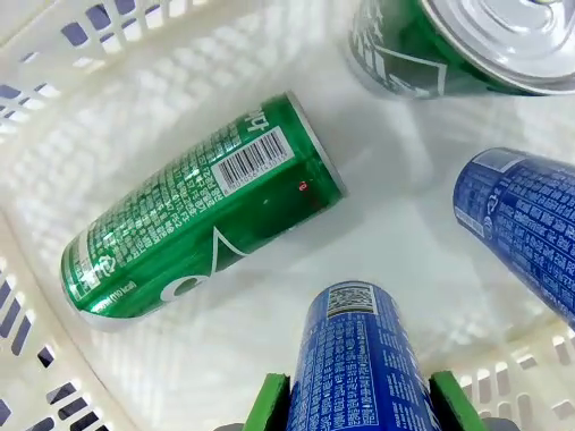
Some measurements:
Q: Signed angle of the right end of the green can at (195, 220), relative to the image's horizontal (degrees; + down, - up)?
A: -34
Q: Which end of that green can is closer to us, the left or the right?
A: right
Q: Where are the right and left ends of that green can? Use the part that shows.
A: (322, 142) and (75, 308)
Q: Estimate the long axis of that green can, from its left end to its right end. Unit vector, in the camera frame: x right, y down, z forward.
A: (0.85, -0.49, -0.17)
